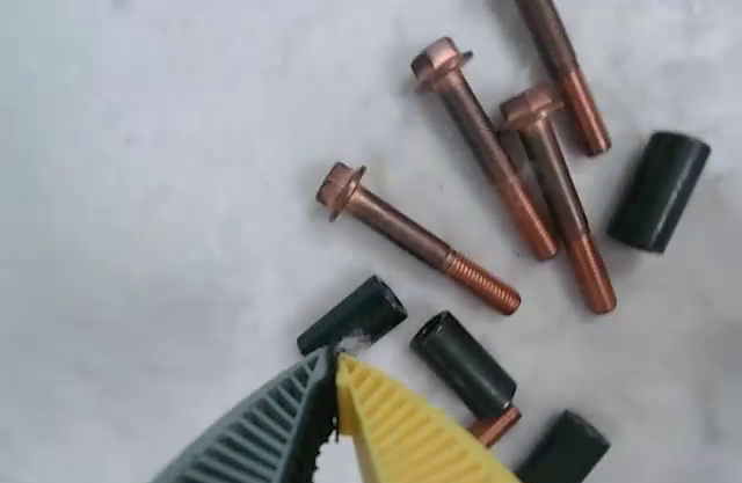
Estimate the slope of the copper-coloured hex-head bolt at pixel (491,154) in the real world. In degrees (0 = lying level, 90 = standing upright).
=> 6 degrees.
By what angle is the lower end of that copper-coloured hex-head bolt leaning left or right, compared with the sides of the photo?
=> 30 degrees right.
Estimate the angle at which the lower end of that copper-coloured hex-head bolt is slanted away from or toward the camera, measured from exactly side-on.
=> 3 degrees away from the camera.
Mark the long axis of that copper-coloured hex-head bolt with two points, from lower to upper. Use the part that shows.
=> (551,257) and (428,46)
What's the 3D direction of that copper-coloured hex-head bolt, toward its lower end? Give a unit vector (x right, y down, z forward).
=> [0.54, 0.84, 0.07]
